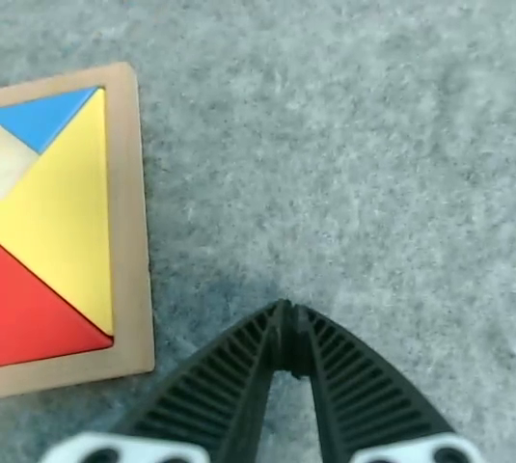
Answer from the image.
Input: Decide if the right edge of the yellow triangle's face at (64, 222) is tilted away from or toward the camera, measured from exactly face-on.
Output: Toward
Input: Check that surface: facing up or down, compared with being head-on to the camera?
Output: Up
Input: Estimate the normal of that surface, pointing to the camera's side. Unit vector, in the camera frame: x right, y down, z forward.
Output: x=-0.20, y=-0.28, z=-0.94
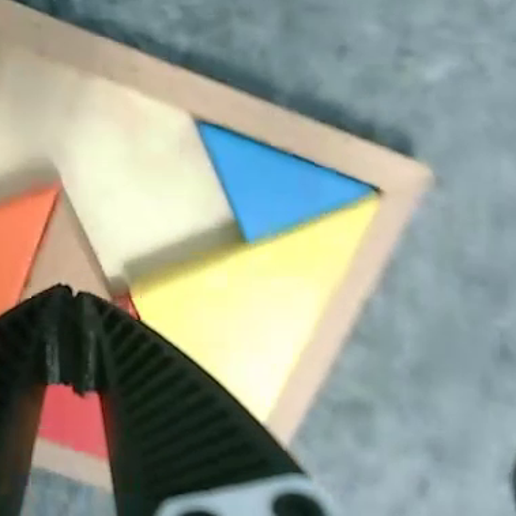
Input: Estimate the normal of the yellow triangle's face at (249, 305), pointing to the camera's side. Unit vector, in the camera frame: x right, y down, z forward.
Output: x=0.20, y=0.35, z=-0.92
